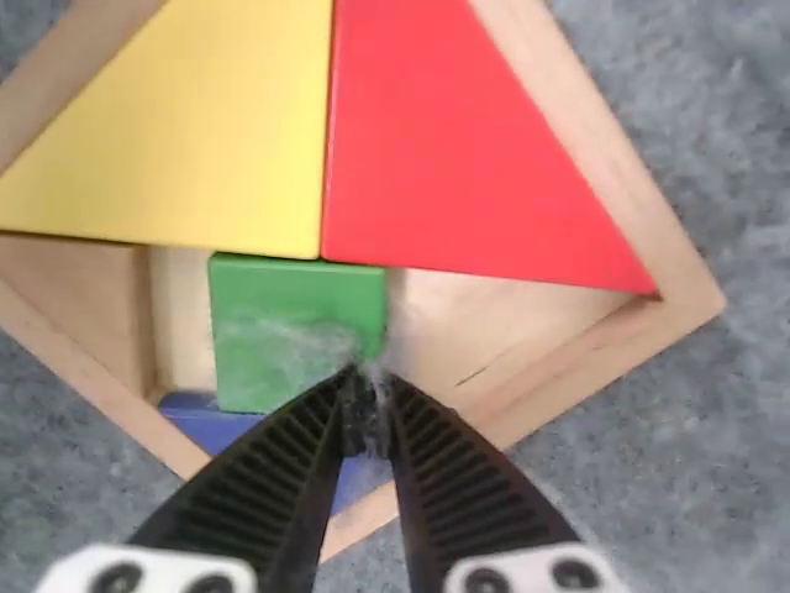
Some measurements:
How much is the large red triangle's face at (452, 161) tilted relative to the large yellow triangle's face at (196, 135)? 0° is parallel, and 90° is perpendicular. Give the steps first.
Normal (right, down, forward): x=0.02, y=0.35, z=-0.94
Other normal: x=-0.02, y=0.32, z=-0.95
Result: 3 deg
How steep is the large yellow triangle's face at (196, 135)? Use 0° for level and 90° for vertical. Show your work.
Normal (right, down, forward): x=-0.02, y=0.32, z=-0.95
Up: x=0.03, y=0.39, z=-0.92
Result: 5 deg
